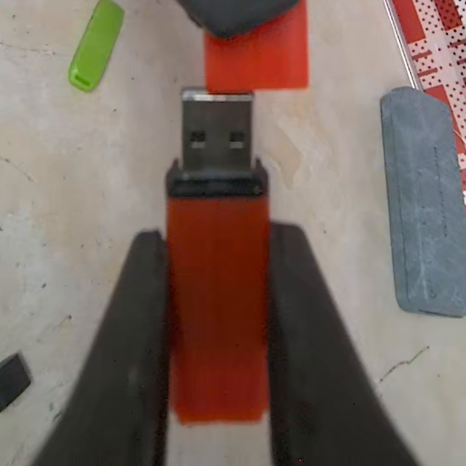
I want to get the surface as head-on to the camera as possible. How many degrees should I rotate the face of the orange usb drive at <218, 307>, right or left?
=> 0°
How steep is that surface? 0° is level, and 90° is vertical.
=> 47°
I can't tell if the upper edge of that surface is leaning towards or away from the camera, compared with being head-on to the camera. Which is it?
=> towards the camera
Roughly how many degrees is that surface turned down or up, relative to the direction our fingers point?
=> 27° up
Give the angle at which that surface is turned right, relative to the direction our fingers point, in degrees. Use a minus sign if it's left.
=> -1
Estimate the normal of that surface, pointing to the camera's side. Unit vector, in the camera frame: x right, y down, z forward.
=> x=0.02, y=0.41, z=-0.91
